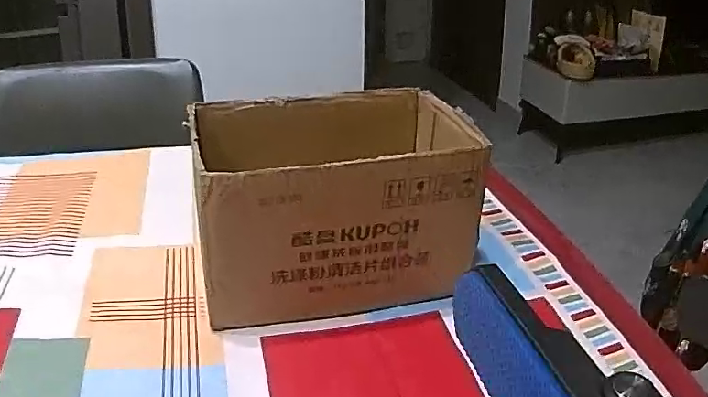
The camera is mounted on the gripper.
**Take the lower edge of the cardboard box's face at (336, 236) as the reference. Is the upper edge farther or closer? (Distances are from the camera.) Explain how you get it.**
Normal (right, down, forward): (0.28, 0.50, -0.82)
Result: closer

